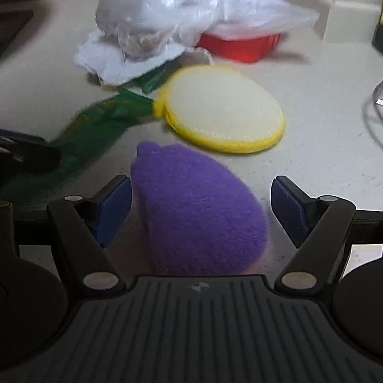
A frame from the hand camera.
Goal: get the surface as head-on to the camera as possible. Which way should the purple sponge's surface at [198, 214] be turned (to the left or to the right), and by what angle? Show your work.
Normal (right, down, forward): x=0.04, y=-0.63, z=-0.78
Result: Turn it 4 deg left
